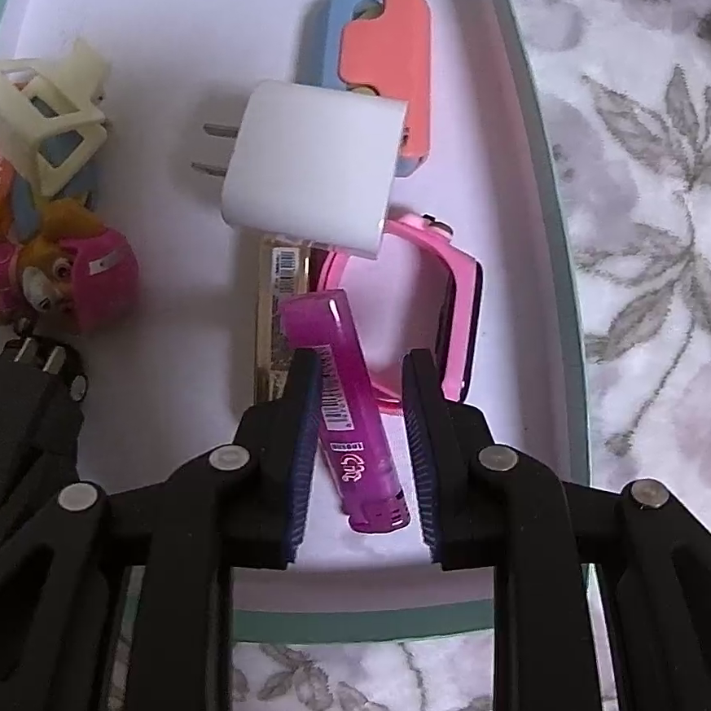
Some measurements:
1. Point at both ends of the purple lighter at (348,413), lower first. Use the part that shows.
(380,535) and (318,289)
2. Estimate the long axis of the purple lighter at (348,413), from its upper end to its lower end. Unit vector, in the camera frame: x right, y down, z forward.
[0.21, 0.91, 0.35]
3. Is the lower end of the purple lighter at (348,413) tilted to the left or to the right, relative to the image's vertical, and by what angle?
14° right
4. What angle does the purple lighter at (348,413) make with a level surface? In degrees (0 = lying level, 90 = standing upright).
19°
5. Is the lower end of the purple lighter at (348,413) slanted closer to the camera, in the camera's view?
no
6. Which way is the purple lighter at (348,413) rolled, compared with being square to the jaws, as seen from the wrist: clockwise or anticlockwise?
anticlockwise
